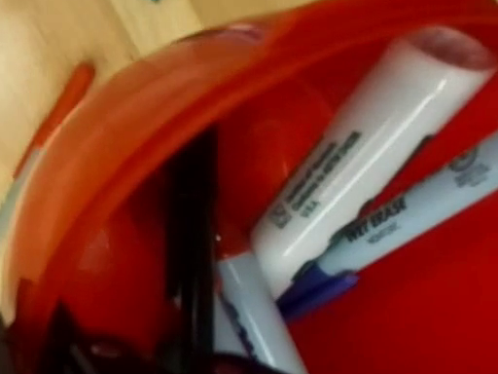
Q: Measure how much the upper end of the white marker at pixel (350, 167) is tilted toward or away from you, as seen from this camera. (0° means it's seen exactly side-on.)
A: 25° toward.
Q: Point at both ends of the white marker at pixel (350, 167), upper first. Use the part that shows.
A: (462, 33) and (254, 282)
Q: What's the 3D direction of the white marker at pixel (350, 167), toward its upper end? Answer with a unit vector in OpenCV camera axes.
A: [0.47, -0.74, -0.48]
